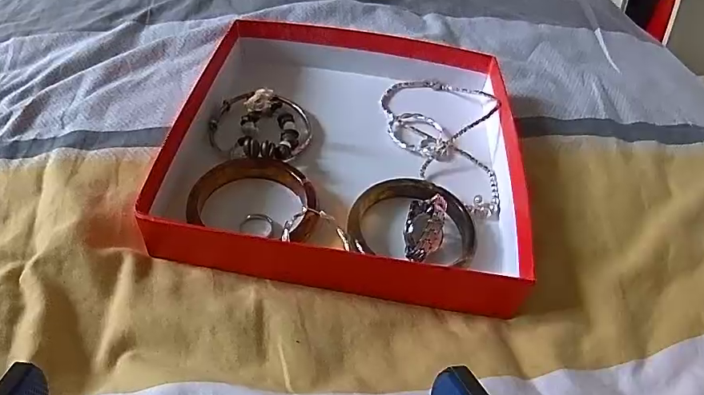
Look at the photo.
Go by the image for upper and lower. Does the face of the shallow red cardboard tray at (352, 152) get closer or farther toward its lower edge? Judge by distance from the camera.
closer

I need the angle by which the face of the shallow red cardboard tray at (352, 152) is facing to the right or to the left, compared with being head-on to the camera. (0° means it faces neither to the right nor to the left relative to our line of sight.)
11 degrees to the right

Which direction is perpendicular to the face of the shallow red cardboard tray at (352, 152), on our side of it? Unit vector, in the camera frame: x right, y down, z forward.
(0.13, -0.68, -0.72)

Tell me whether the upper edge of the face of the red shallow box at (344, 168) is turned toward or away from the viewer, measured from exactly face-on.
away from the viewer

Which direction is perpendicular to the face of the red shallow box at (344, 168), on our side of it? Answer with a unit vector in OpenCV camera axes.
(0.12, -0.68, -0.73)

